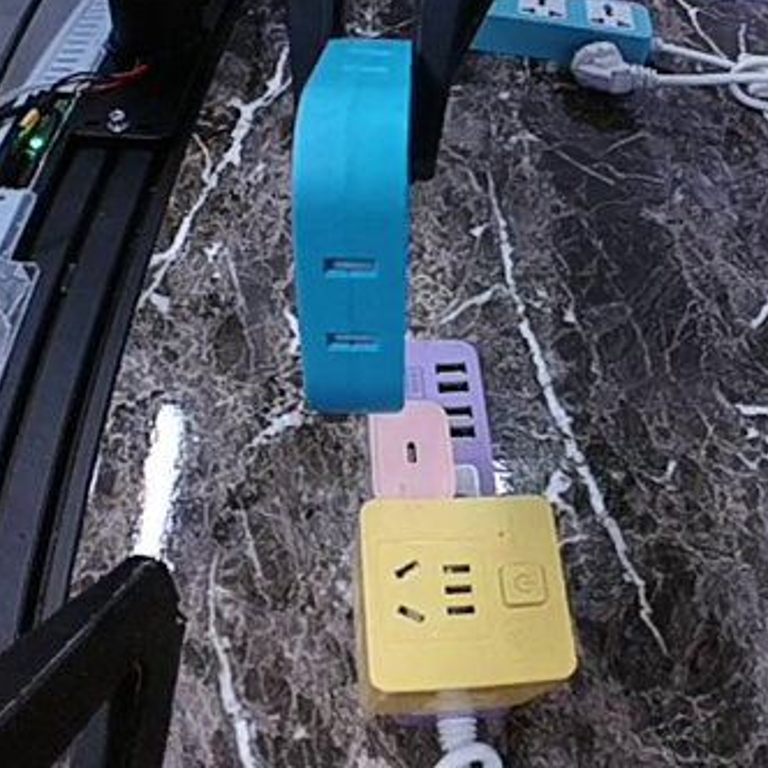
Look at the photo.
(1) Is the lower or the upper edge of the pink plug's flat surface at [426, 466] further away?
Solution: the upper edge
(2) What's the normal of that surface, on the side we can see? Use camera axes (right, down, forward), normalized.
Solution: [-0.03, -0.56, -0.83]
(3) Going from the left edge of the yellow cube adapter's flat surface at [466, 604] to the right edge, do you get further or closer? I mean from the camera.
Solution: further
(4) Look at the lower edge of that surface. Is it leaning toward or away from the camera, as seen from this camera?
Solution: toward the camera
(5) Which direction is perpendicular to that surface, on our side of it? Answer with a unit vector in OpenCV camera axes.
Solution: [0.07, -0.51, -0.86]
